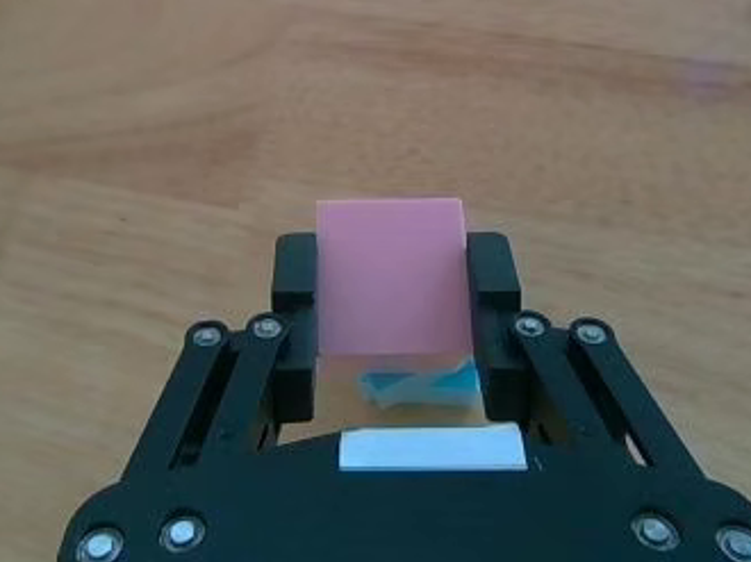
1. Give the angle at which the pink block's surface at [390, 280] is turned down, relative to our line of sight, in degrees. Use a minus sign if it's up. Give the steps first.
Normal (right, down, forward): x=0.00, y=-0.35, z=-0.94
Result: -21
